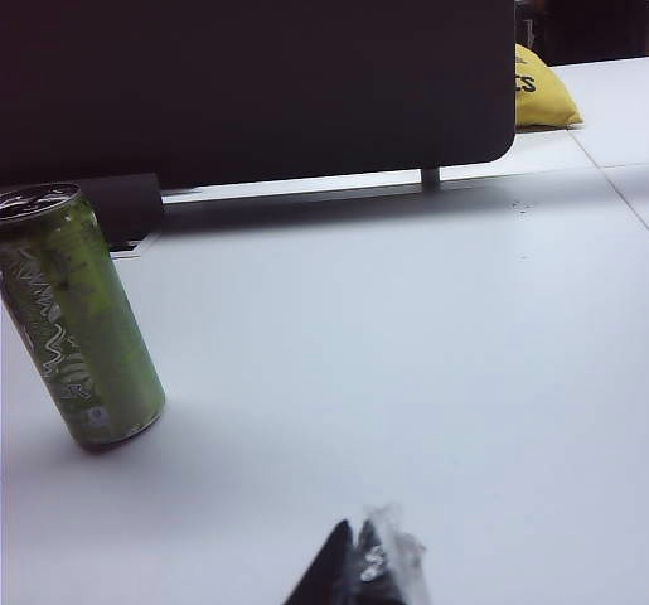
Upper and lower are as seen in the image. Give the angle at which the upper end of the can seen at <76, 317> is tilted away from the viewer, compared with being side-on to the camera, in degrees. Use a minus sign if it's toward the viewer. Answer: -26
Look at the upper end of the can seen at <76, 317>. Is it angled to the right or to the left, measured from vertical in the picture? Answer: Left.
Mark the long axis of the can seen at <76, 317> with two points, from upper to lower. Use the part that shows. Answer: <31, 186> and <118, 441>
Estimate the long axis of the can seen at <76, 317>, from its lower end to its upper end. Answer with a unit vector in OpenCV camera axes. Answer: x=-0.09, y=-0.88, z=-0.47
